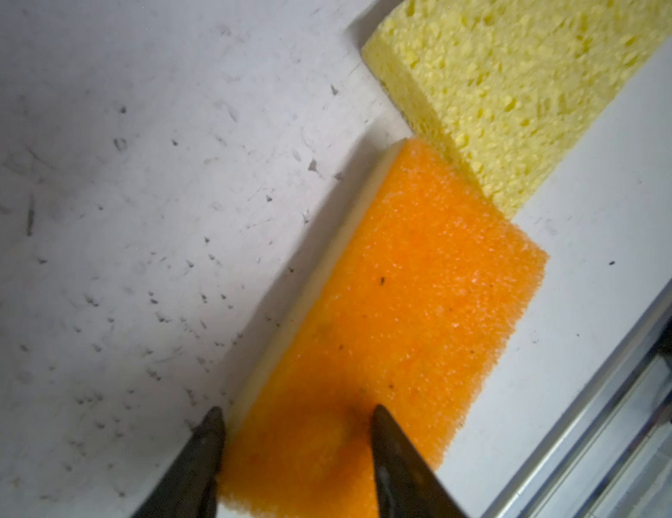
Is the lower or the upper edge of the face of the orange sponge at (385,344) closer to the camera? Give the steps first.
Normal (right, down, forward): [0.34, 0.08, -0.94]
Result: Upper
